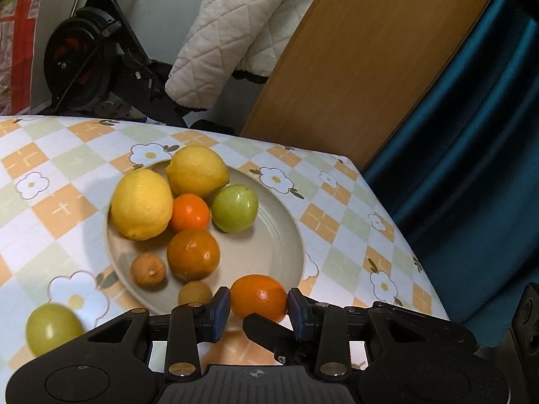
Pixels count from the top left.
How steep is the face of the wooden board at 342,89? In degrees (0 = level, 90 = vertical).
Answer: 90 degrees
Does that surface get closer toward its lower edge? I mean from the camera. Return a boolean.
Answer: false
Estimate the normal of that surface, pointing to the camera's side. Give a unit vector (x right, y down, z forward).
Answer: [-0.12, 0.62, -0.77]
